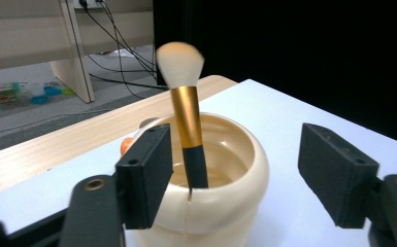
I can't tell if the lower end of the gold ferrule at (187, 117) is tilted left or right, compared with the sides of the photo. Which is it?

right

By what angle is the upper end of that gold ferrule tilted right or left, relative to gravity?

13° left

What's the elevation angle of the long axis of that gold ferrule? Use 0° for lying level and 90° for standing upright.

54°

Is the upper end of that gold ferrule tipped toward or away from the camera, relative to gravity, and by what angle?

34° away from the camera

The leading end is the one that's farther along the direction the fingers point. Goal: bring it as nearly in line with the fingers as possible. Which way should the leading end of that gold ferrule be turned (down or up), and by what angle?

turn it 75° down

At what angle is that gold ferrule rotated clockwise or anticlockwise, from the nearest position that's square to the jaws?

8° anticlockwise

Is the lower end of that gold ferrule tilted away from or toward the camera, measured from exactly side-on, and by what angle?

0°

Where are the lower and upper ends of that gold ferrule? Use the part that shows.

(192, 147) and (183, 86)

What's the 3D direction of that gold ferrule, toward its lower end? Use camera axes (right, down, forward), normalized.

[0.14, 0.99, 0.03]

